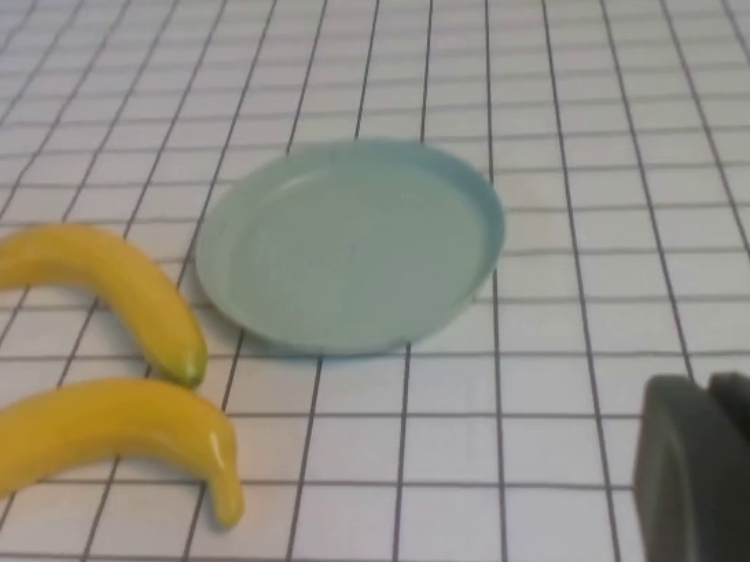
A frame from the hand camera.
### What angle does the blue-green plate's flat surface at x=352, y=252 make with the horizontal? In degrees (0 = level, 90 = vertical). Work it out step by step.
Normal (right, down, forward): (-0.13, -0.69, -0.72)
Up: (-0.13, -0.69, -0.71)
Result: 0°

